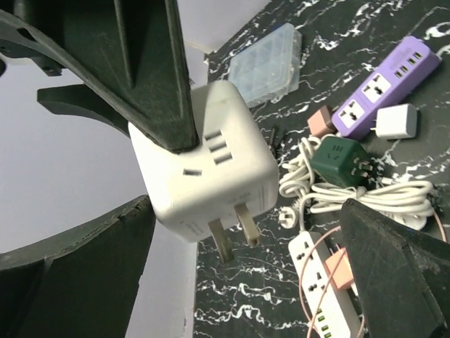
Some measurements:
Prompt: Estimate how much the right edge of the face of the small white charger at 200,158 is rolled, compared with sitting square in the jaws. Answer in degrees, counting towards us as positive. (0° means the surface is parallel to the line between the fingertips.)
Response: 0

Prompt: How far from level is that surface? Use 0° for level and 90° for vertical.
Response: 51 degrees

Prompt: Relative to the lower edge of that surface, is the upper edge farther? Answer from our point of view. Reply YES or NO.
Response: YES

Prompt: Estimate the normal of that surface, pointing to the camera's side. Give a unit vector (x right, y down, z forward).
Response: x=-0.07, y=-0.35, z=-0.93

